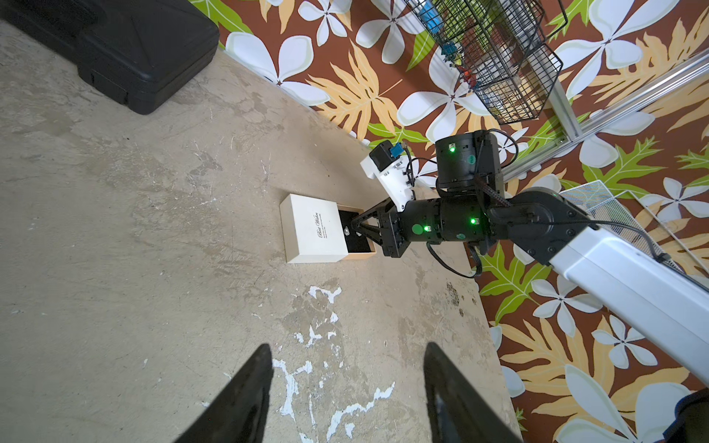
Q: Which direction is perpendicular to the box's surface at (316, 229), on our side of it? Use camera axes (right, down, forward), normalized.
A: [0.65, -0.43, -0.63]
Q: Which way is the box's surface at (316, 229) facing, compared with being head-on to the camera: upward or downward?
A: upward
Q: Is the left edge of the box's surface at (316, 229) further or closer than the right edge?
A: closer
